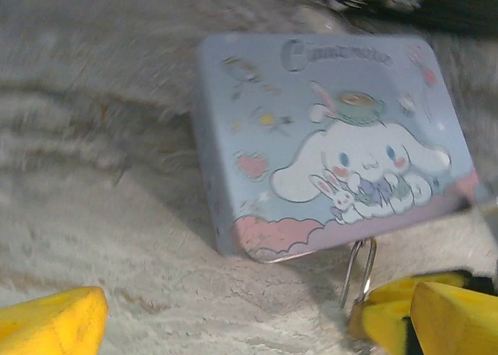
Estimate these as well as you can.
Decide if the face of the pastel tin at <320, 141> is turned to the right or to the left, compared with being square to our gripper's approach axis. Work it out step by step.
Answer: Normal (right, down, forward): x=0.27, y=-0.24, z=-0.93
Fingers: x=0.02, y=-0.40, z=0.92
Result: right
